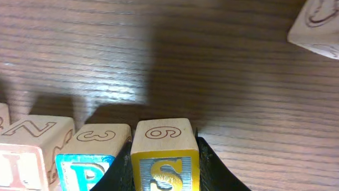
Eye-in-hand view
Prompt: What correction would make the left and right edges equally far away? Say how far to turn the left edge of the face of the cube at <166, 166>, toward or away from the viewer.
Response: Turn it away from the viewer by 2 degrees

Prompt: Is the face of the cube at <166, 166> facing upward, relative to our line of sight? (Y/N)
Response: N

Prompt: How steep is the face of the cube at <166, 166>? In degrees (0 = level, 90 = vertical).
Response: 4 degrees

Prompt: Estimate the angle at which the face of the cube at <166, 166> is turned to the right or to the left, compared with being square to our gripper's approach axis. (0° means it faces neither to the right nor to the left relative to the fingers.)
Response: 0 degrees

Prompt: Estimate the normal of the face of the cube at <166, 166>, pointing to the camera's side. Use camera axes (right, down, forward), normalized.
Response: (0.05, 0.27, -0.96)

